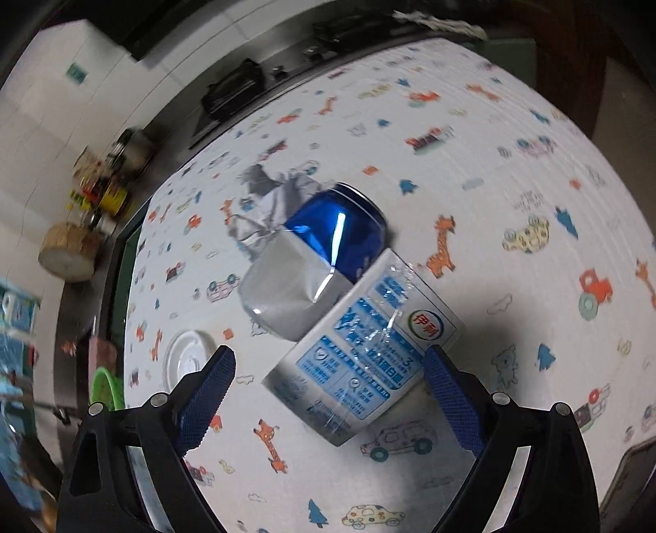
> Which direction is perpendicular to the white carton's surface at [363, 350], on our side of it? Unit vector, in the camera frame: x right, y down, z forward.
(-0.11, -0.09, -0.99)
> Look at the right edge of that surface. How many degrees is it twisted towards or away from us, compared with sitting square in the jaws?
towards us by 7 degrees
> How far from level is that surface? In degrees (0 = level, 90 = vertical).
26 degrees
